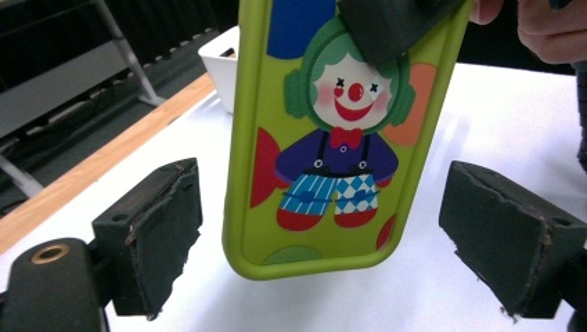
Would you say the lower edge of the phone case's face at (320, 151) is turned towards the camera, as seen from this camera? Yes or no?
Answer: no
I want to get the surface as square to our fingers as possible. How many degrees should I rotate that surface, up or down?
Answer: turn it up by 5 deg
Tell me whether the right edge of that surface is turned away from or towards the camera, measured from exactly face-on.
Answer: away from the camera
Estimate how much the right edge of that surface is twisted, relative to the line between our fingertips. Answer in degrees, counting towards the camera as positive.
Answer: -18
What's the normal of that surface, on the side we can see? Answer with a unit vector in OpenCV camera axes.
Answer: [0.32, 0.36, -0.88]
